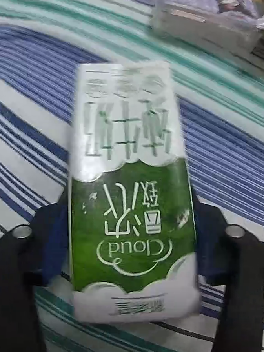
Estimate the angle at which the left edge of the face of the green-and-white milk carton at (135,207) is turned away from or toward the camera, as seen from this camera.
toward the camera by 1°

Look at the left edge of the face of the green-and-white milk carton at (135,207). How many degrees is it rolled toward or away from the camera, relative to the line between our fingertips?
away from the camera by 1°

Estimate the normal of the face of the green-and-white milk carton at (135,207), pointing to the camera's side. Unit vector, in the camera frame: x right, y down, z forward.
[0.01, -0.25, -0.97]

